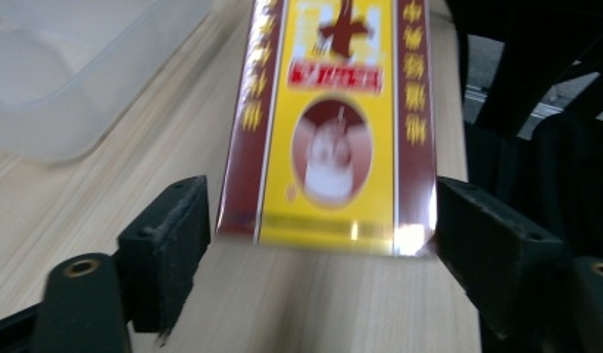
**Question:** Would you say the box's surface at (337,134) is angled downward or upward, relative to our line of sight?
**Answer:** upward

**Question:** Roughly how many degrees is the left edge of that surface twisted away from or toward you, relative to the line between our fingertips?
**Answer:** away from me by 1°

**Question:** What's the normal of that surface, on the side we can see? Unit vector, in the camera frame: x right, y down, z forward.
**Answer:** x=0.02, y=-0.23, z=-0.97

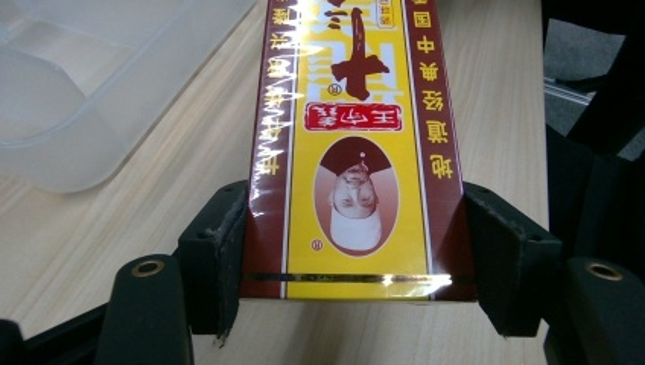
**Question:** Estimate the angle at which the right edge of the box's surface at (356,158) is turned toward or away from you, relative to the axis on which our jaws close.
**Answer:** 0°

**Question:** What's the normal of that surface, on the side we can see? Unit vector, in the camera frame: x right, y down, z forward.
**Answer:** x=0.00, y=-0.35, z=-0.94

